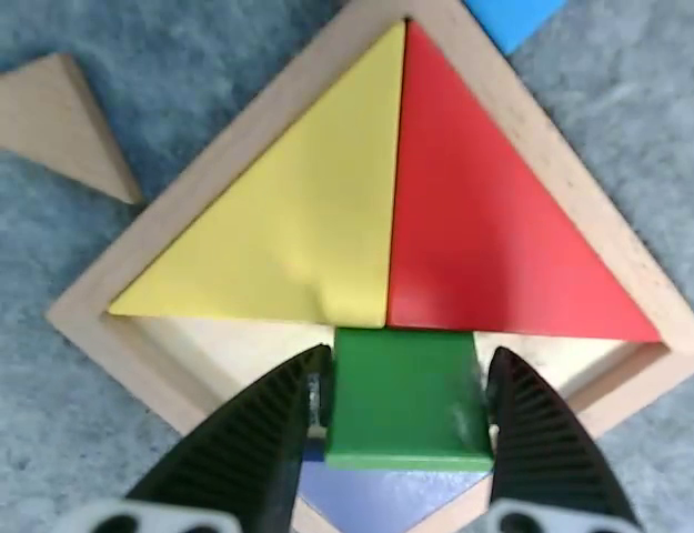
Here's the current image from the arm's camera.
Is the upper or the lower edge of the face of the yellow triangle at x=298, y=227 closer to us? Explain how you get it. Normal (right, down, forward): [-0.06, 0.29, -0.95]
Result: Upper
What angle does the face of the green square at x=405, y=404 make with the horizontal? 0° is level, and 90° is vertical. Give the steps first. Normal (right, down, forward): [-0.03, -0.72, -0.69]
Up: [-0.06, 0.30, -0.95]
Result: 64°
